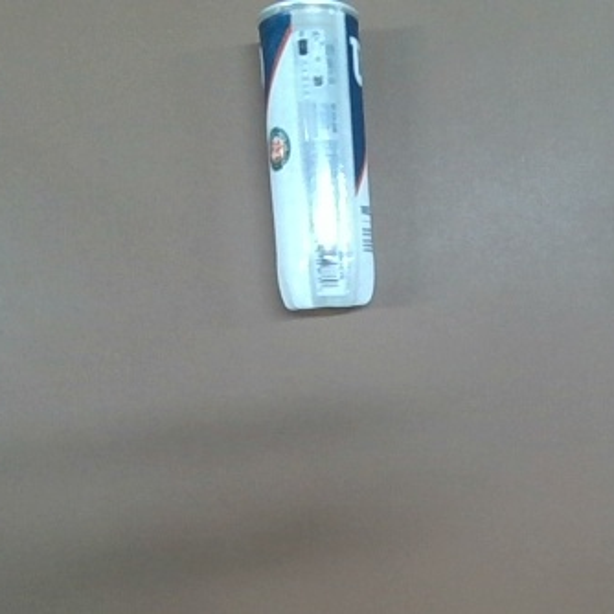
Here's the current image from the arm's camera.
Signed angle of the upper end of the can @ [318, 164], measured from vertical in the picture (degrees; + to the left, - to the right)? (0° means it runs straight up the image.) 3
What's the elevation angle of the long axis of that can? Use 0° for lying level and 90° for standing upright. 3°
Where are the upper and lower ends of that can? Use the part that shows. [309, 0] and [326, 308]
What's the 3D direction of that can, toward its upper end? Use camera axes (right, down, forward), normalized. x=-0.05, y=-1.00, z=-0.06
